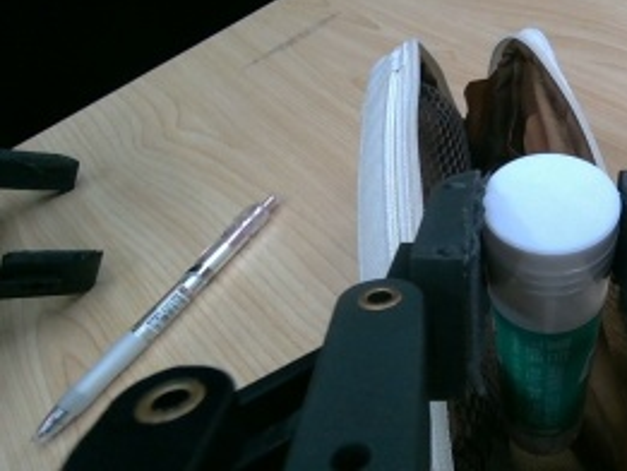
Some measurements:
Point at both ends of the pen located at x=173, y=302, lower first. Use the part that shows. x=37, y=441 and x=274, y=196
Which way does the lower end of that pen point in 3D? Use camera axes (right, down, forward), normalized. x=-0.61, y=0.75, z=-0.26
